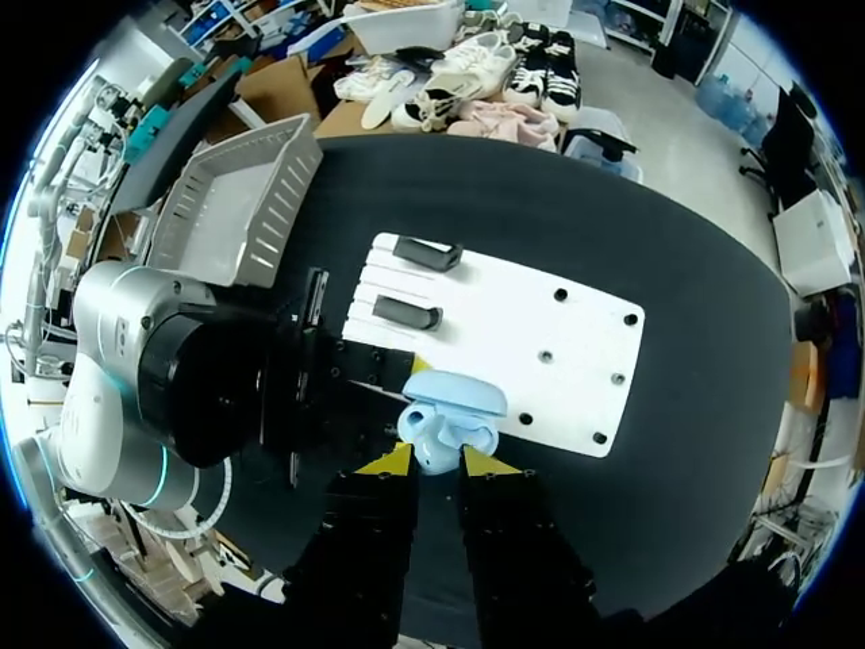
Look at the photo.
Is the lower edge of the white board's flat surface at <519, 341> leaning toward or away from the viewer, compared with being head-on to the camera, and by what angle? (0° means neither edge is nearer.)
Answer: 5° toward
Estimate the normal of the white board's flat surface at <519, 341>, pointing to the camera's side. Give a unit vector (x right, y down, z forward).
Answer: x=-0.18, y=-0.14, z=-0.97
